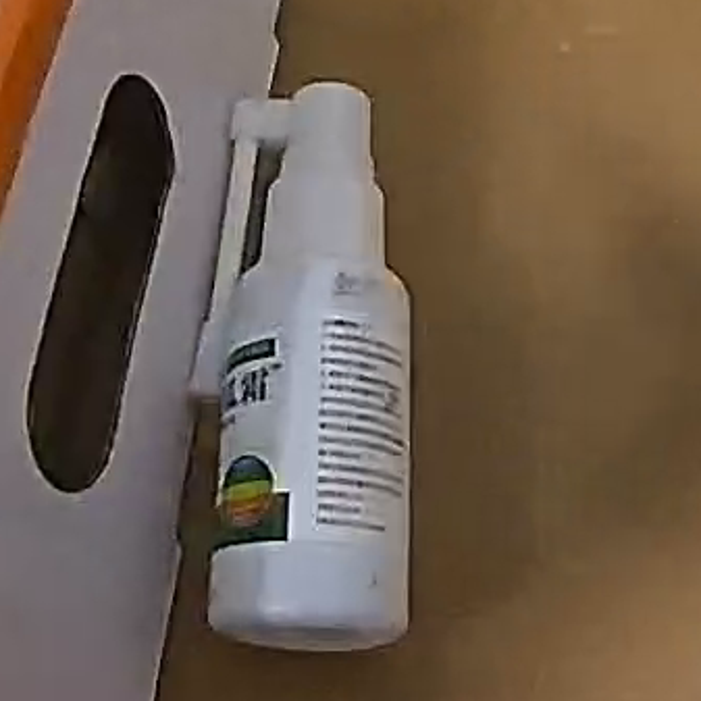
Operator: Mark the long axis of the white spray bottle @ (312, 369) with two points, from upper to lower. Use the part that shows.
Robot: (304, 84) and (321, 651)
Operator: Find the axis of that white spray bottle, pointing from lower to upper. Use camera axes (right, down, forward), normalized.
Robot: x=-0.04, y=-0.89, z=0.45
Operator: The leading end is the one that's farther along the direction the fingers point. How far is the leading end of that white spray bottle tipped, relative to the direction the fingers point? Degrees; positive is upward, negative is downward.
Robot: 21
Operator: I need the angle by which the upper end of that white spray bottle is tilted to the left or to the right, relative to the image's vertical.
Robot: To the left by 2 degrees
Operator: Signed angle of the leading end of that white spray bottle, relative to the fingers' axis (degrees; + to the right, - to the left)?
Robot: -2
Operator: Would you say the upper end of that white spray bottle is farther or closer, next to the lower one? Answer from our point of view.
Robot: Farther
